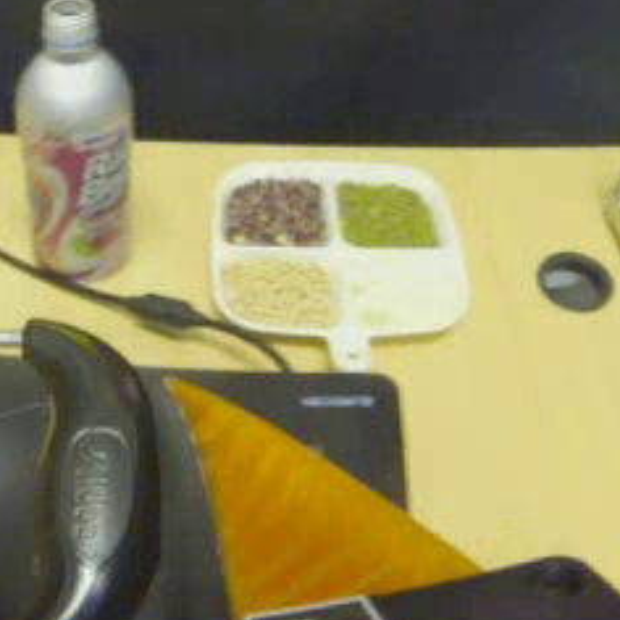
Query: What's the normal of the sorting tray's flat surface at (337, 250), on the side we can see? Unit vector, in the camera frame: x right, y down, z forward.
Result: (0.11, -0.62, -0.78)
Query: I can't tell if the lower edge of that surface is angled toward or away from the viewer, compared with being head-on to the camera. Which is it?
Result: toward
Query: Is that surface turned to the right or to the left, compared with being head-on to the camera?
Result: right
